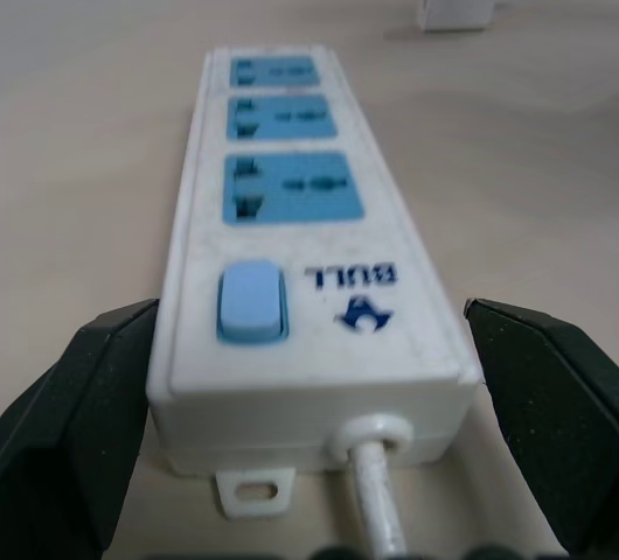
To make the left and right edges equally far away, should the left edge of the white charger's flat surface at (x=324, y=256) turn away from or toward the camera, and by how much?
Turn it 6 degrees away from the camera
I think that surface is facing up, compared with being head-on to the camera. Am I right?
Yes
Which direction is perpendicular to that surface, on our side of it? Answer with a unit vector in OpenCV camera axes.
[0.05, -0.72, -0.69]
